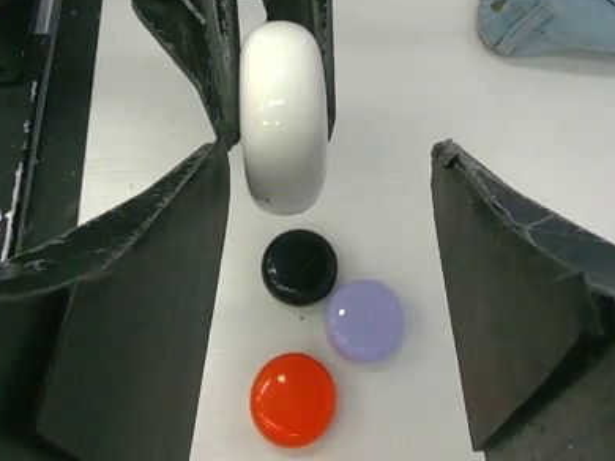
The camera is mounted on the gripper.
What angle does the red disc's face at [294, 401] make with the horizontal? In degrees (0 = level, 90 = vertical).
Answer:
1 degree
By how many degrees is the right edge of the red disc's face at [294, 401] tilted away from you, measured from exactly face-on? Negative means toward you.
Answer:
2
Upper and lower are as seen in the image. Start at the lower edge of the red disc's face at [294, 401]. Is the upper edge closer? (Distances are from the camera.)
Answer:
No
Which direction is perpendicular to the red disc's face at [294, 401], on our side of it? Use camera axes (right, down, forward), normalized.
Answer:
x=0.05, y=-0.39, z=-0.92
